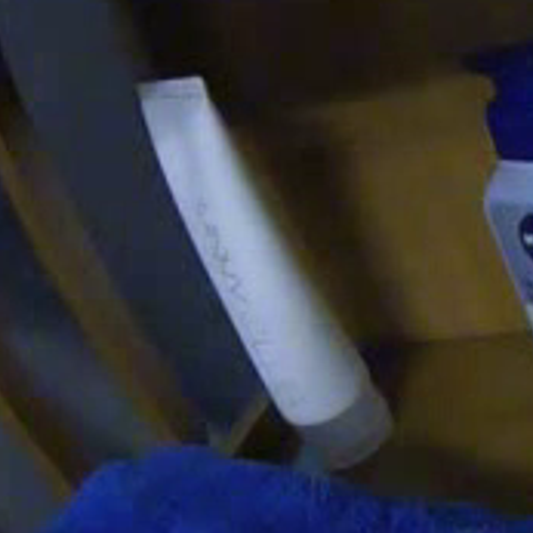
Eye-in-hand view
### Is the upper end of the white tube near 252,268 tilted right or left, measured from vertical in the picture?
Left

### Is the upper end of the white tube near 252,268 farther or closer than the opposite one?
Closer

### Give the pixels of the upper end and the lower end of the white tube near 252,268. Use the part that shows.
161,75 and 366,456

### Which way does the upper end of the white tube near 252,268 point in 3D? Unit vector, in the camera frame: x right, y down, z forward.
(-0.44, -0.84, -0.32)

